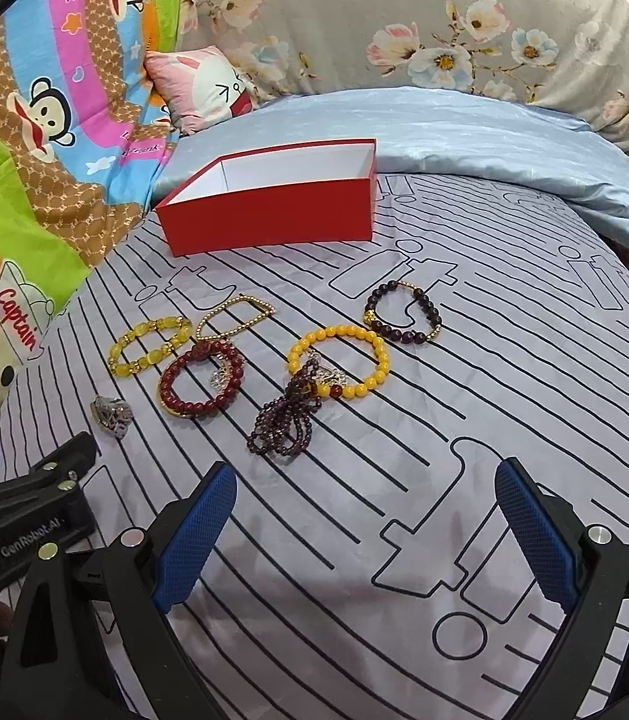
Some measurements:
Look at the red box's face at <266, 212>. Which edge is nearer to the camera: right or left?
right
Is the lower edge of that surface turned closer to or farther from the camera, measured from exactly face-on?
farther
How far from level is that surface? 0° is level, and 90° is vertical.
89 deg
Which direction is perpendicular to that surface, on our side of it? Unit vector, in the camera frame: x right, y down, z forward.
x=-0.14, y=0.77, z=-0.62
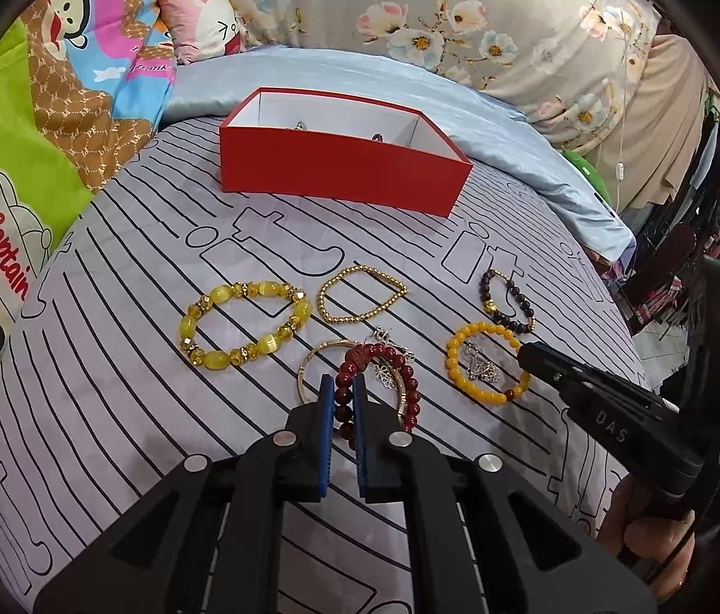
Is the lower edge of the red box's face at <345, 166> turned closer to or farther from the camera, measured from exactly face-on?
farther
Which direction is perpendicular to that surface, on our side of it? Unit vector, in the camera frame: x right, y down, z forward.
x=0.08, y=0.83, z=-0.56
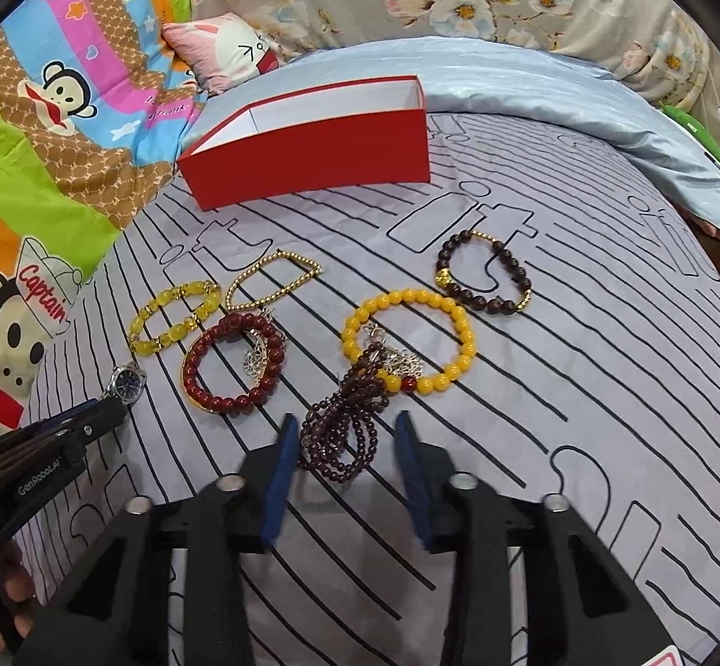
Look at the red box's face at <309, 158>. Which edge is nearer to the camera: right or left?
right
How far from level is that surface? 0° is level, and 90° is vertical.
89 deg
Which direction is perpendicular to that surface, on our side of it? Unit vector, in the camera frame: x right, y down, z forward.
x=-0.12, y=0.84, z=-0.53
